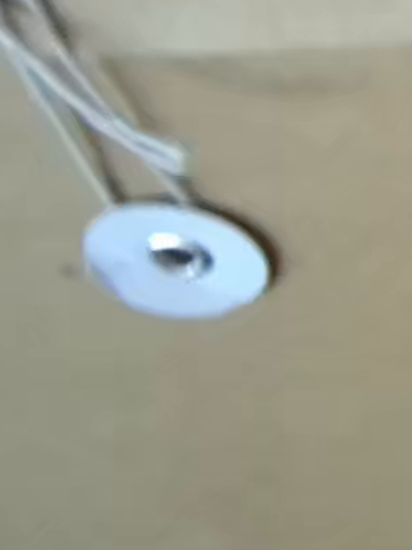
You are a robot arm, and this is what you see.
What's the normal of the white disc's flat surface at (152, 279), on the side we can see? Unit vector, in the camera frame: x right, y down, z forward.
[-0.49, 0.74, -0.47]
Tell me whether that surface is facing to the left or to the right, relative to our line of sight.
left
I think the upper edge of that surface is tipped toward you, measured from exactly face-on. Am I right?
yes
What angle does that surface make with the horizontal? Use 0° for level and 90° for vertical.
65°
